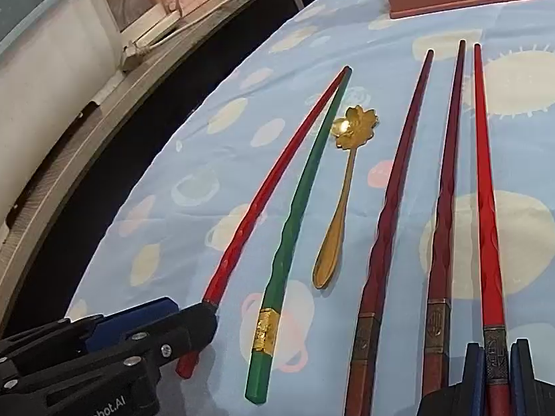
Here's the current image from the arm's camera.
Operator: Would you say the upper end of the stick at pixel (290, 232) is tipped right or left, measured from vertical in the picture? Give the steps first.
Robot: Ends: upper (350, 68); lower (254, 403)
Result: Right
